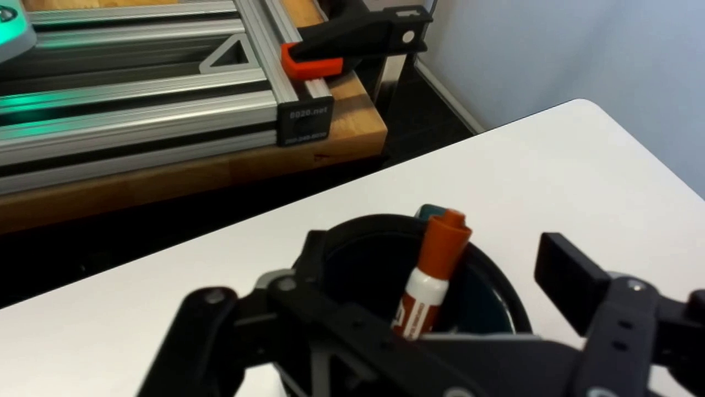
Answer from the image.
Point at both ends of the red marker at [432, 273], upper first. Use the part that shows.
[457, 211] and [406, 338]
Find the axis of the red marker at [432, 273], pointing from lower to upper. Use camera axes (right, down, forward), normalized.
(0.33, -0.93, -0.17)
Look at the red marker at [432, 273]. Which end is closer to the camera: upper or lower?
Upper
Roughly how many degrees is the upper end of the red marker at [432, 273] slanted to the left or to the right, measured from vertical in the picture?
22 deg right
